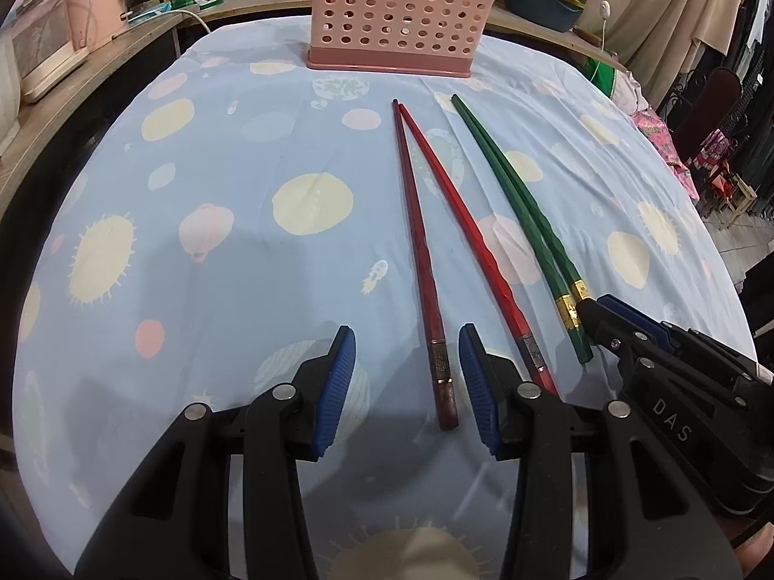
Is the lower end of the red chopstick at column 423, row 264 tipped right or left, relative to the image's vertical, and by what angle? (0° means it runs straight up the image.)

right by 9 degrees

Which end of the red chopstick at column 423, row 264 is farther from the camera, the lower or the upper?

the upper end

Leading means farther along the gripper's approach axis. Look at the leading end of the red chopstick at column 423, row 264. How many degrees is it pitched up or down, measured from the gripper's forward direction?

up by 42 degrees

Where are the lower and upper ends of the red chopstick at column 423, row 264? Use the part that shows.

column 448, row 429 and column 394, row 99

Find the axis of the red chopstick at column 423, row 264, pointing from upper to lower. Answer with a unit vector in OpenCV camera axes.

x=0.08, y=0.90, z=-0.44

